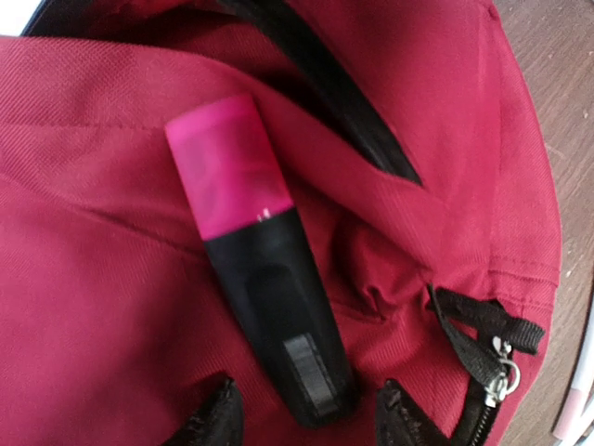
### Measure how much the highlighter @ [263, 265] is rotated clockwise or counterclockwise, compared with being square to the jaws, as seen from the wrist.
20° CCW.

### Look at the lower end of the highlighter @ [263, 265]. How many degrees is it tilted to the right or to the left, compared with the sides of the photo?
21° right.

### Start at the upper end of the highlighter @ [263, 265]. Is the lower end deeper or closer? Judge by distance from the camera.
Deeper.

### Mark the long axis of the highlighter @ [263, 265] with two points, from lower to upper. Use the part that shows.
[330, 422] and [206, 104]

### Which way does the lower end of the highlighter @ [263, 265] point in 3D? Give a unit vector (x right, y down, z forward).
[0.33, 0.93, 0.14]

